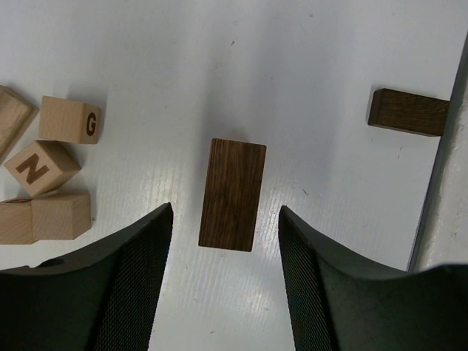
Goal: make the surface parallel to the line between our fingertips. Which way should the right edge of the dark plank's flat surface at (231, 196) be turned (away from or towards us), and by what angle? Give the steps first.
Normal (right, down, forward): [0.04, 0.08, -1.00]
Line between the fingertips: [1.00, 0.01, -0.01]
Result: turn it towards us by 3 degrees
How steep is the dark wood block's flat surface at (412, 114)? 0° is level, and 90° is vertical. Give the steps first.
Normal (right, down, forward): [0.05, 0.10, -0.99]
Up: [0.06, 0.09, -0.99]
Result: 0 degrees
